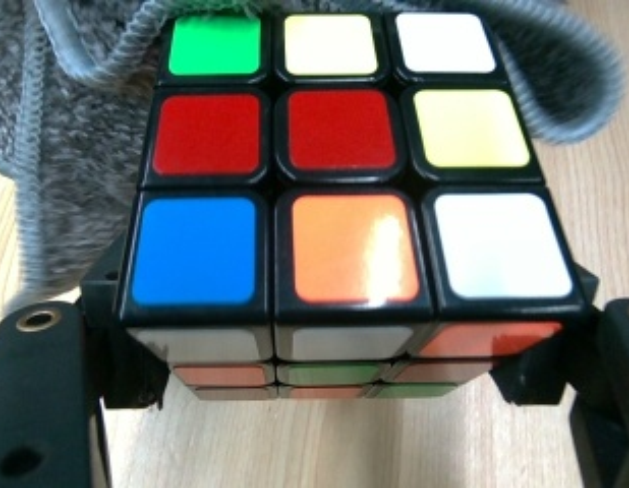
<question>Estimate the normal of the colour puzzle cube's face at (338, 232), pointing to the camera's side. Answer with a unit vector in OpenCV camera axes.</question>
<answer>x=0.07, y=-0.42, z=-0.91</answer>
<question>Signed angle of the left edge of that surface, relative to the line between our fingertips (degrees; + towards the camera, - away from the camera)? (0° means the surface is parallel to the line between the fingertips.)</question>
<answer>1</answer>
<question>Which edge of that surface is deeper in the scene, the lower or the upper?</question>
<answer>the upper edge</answer>
